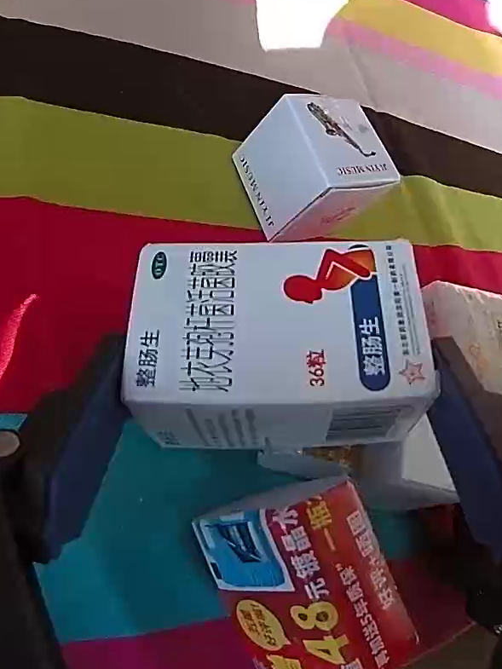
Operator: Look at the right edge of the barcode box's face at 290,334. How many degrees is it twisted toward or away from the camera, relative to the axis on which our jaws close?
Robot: Away from the camera by 1°.
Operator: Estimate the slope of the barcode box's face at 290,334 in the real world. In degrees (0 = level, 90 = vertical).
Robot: 30°.
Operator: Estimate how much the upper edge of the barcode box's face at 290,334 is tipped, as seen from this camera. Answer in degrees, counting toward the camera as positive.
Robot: -20
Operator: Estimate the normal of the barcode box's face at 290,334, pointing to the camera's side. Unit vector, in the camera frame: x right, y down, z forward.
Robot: (-0.01, -0.34, -0.94)
